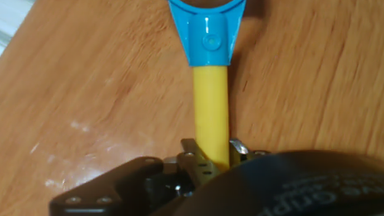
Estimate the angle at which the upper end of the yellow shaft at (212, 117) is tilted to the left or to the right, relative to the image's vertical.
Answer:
5 degrees to the left
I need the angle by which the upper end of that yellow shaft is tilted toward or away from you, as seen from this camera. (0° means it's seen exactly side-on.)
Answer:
7 degrees toward me
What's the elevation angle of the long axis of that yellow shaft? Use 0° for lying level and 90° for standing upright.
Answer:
15 degrees
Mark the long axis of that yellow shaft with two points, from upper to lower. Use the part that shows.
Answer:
(207, 66) and (217, 171)
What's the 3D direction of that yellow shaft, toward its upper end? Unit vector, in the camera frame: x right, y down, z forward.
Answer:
x=-0.08, y=-0.99, z=-0.08
